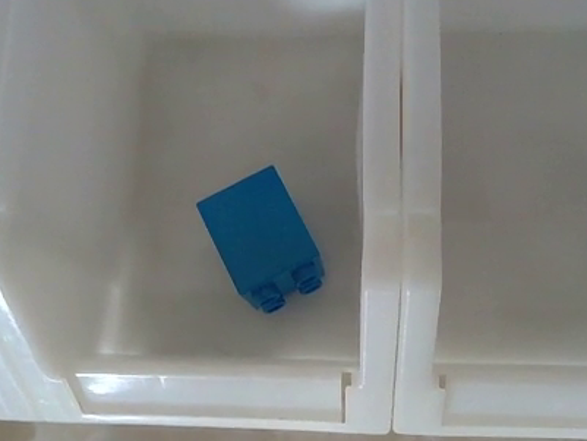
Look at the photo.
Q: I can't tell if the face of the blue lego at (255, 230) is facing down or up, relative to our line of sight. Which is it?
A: up
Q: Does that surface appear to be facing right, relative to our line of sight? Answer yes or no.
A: no
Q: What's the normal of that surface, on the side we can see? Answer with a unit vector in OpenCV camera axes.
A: (-0.14, -0.27, -0.95)
